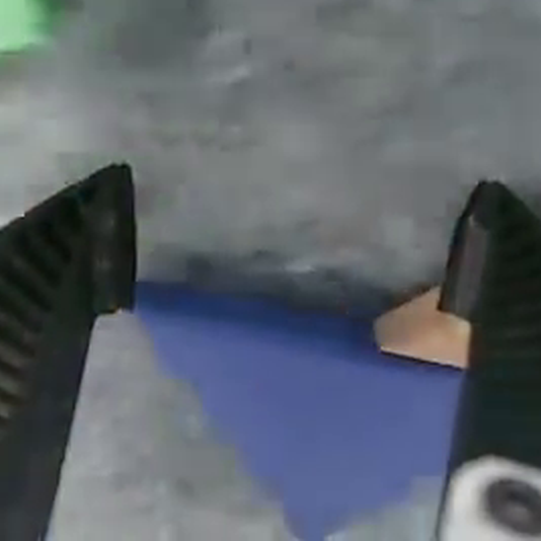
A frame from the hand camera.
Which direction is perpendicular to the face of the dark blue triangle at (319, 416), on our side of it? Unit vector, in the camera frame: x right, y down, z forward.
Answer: (0.03, 0.60, -0.80)
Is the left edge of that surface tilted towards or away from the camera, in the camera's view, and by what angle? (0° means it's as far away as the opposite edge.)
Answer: 5 degrees towards
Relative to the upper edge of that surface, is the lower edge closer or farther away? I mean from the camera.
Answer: farther away
